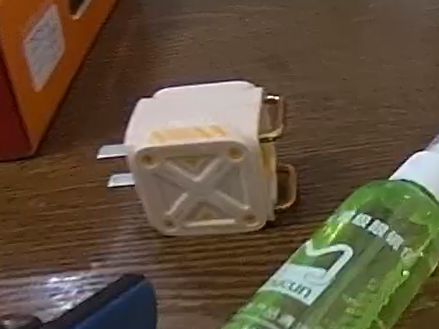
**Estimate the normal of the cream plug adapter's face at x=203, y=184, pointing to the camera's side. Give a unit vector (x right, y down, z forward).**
(-0.11, 0.62, -0.78)

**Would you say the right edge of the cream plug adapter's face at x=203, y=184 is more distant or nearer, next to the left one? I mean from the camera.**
nearer

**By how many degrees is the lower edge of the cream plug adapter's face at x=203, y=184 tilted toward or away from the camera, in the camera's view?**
41° away

